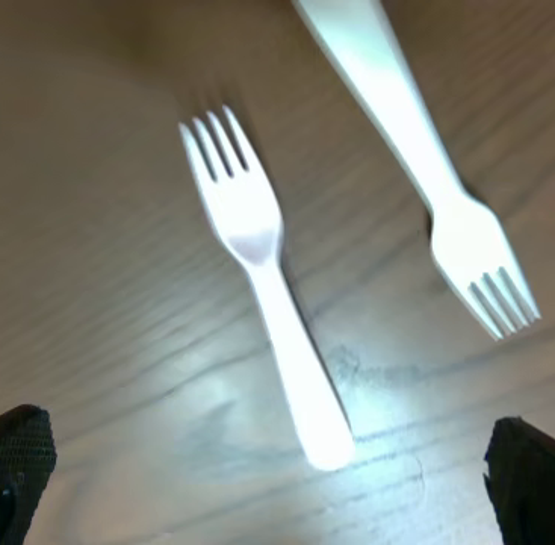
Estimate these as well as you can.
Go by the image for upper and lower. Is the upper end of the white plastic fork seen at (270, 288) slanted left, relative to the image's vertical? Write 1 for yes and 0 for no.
1

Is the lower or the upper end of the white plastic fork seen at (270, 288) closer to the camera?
Upper

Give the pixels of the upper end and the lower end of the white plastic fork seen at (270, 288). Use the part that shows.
(206, 113) and (336, 469)

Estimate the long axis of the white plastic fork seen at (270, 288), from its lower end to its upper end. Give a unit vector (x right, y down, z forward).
[-0.31, -0.88, -0.35]

